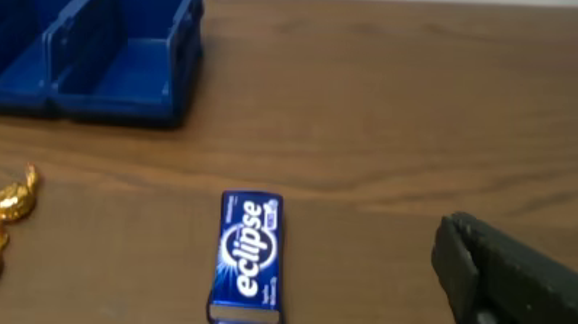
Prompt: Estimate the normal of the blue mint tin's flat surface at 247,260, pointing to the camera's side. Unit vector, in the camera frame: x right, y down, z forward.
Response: (0.10, -0.72, -0.69)

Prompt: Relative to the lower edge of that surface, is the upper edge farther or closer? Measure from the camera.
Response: farther

